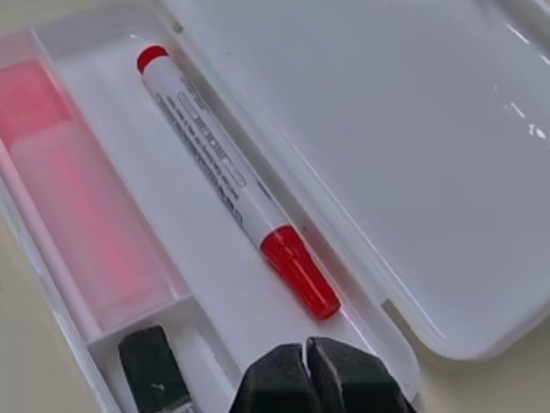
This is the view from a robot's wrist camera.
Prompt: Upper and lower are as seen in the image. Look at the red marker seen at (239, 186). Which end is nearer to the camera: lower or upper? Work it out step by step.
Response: Ends: upper (146, 49); lower (328, 317)
Axis, lower to upper (right, down, forward): [-0.51, -0.74, 0.44]
Result: The lower end.

